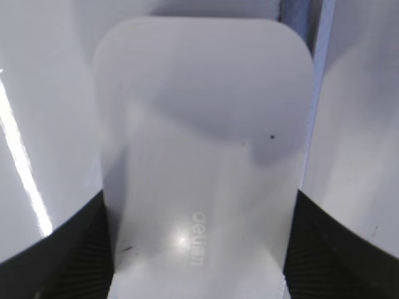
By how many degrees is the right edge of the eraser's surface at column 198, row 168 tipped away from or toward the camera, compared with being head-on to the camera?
Away by 1°.
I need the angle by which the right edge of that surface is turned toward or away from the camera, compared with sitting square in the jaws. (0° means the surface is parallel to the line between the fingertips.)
Toward by 1°.
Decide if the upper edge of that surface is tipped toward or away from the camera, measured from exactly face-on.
Toward.
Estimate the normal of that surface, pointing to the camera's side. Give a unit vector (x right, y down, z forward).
x=0.01, y=0.35, z=-0.94
